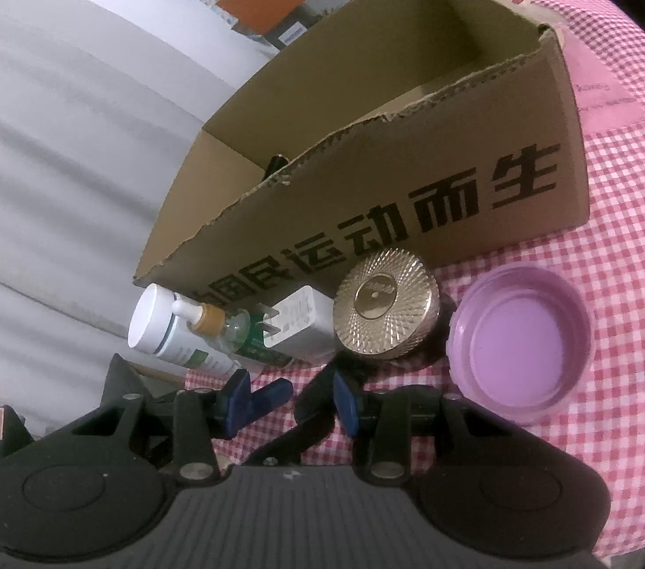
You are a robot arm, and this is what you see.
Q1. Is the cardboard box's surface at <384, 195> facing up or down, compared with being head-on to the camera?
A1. down

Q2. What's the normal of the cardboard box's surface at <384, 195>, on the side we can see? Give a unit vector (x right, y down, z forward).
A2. (-0.05, 0.89, -0.45)

